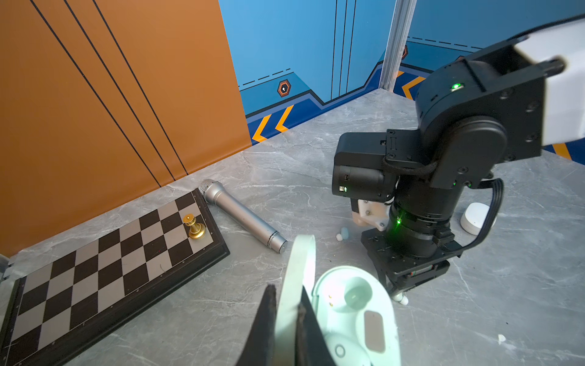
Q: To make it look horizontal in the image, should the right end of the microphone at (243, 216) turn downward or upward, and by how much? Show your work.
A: Ends: right (284, 249); left (201, 182)
Result: turn it up by 39 degrees
